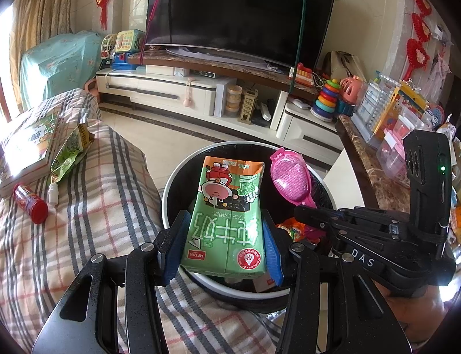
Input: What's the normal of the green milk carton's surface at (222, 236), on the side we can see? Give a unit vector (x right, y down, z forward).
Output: [0.04, -0.61, -0.79]
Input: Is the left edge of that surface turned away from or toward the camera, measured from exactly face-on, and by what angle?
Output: 0°
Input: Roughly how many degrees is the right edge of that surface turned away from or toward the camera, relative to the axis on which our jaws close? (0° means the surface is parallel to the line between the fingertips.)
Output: toward the camera by 1°
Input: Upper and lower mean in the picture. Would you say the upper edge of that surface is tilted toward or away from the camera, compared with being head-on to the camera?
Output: away from the camera
